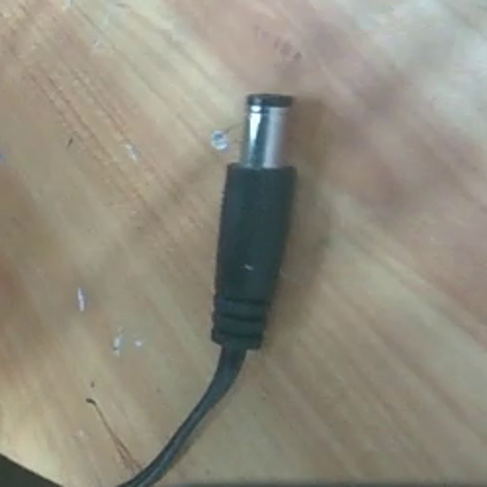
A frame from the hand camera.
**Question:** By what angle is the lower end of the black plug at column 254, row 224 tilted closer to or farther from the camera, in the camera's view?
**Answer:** Farther by 10 degrees

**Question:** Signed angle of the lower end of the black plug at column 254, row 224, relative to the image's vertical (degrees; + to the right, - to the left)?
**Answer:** -6

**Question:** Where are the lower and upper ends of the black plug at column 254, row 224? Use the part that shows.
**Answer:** column 240, row 351 and column 269, row 94

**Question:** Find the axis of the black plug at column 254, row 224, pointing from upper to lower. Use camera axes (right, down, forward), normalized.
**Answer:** (-0.10, 0.98, 0.18)

